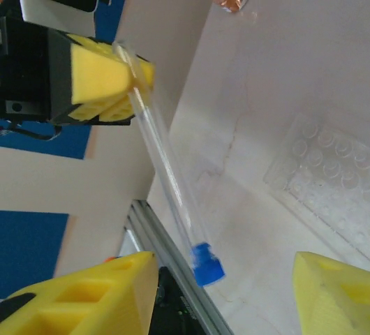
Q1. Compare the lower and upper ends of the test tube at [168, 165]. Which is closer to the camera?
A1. Lower.

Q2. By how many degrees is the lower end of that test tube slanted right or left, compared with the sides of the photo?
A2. Right by 21°.

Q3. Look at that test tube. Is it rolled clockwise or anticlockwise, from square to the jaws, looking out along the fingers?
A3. Anticlockwise.

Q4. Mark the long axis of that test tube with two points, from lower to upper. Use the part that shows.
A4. [213, 282] and [121, 41]

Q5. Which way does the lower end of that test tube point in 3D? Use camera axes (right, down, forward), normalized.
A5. (0.35, 0.90, -0.25)

